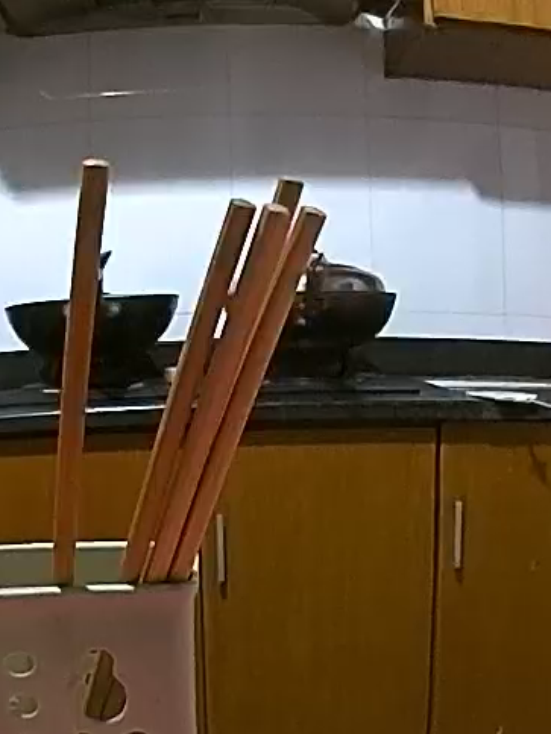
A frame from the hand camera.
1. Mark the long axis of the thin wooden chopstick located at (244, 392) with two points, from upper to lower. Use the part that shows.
(314, 208) and (177, 578)
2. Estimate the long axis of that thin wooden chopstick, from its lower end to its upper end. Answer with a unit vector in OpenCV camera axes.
[0.33, -0.88, -0.35]
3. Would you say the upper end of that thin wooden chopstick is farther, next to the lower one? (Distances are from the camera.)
no
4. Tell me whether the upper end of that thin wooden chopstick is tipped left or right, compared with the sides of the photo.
right
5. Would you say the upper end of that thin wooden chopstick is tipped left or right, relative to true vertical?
right
